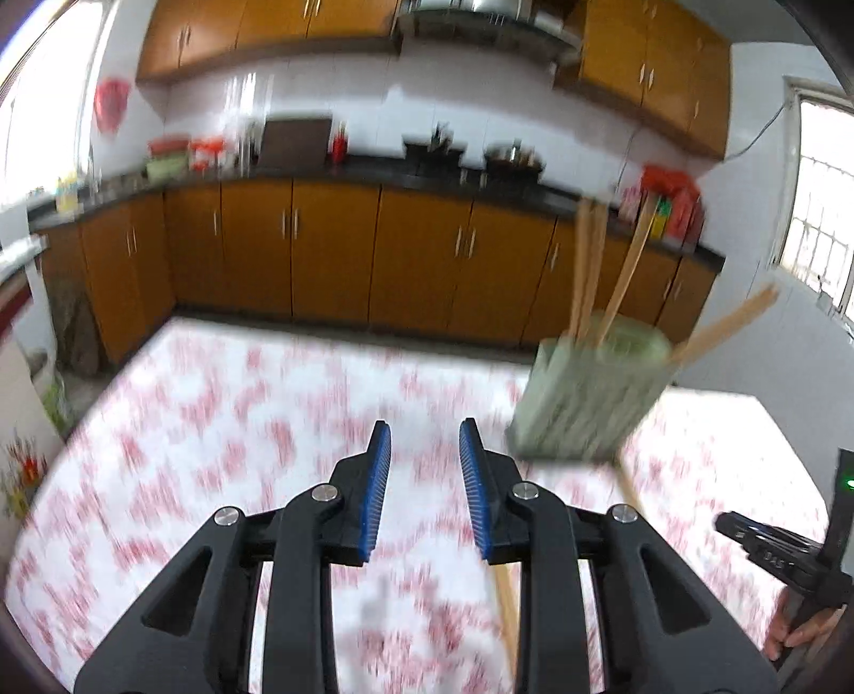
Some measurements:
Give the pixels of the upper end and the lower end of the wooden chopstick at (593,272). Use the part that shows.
(600,203) and (580,340)

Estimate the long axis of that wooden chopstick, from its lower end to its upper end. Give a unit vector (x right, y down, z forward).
x=-0.24, y=-0.57, z=-0.79

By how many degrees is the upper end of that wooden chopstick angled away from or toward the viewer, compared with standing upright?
Toward the viewer by 30°

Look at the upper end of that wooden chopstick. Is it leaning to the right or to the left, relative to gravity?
To the left

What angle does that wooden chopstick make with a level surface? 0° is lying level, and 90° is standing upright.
59°

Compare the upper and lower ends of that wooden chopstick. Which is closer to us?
The upper end

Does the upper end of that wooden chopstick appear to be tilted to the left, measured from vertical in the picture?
No

